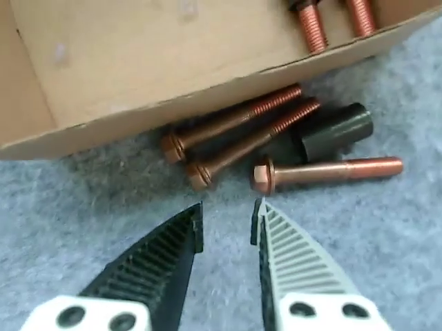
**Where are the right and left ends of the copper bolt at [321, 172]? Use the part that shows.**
[403, 165] and [251, 178]

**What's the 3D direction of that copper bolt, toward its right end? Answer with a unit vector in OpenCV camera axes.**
(1.00, -0.09, 0.04)

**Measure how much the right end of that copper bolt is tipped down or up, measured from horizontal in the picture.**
5° up

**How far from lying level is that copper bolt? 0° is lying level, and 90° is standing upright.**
4°

